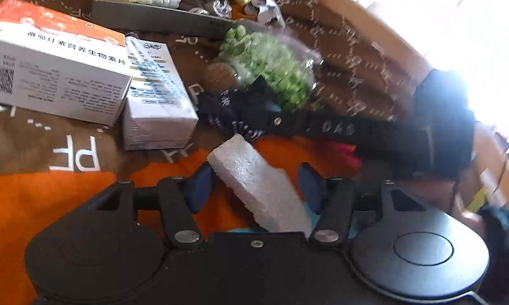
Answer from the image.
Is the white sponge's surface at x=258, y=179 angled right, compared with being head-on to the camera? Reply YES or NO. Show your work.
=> Normal (right, down, forward): (0.56, -0.56, -0.61)
Result: YES
